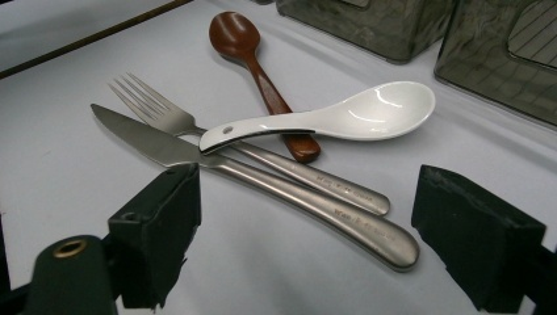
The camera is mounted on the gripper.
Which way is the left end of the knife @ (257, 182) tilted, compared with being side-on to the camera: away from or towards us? Away.
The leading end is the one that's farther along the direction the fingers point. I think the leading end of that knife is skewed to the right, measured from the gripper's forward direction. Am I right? Nope.
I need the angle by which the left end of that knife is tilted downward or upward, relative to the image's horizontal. 21° up.
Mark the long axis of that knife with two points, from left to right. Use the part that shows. (86, 114) and (421, 246)
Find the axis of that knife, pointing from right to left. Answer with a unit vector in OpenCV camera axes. [-0.88, -0.30, 0.37]
